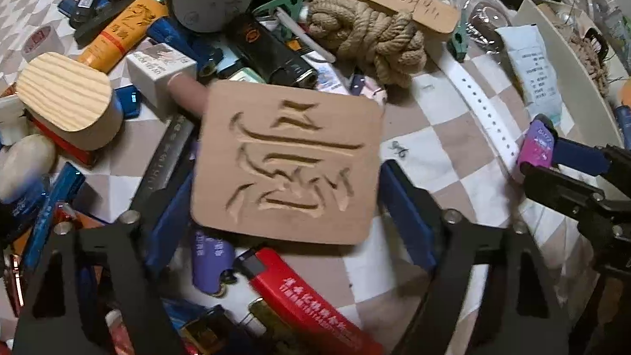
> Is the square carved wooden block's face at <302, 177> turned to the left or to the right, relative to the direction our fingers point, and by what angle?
1 degree right
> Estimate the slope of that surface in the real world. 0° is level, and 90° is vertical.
22 degrees
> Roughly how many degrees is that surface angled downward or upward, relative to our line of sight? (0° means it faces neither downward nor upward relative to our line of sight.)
4 degrees down
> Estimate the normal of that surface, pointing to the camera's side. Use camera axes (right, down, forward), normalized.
(0.13, 0.07, -0.99)
